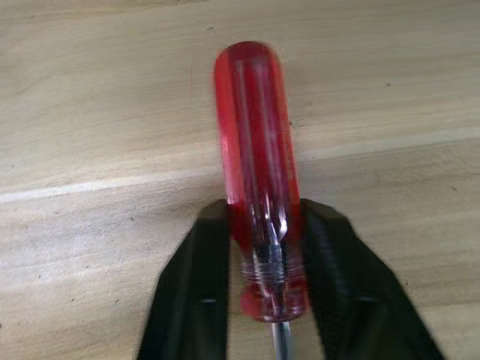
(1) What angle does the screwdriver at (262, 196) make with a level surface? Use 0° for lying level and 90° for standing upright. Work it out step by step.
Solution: Ends: upper (242, 41); lower (283, 359)
Axis, lower to upper (right, down, forward): [-0.13, -0.99, 0.04]
Up: [-0.03, -0.11, -0.99]
Result: 4°
